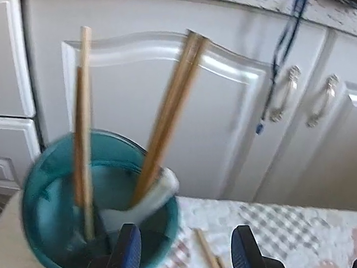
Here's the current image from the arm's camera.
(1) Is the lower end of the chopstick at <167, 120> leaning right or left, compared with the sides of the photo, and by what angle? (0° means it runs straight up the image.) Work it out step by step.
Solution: Ends: lower <136, 207>; upper <198, 33>
Result: left by 20°
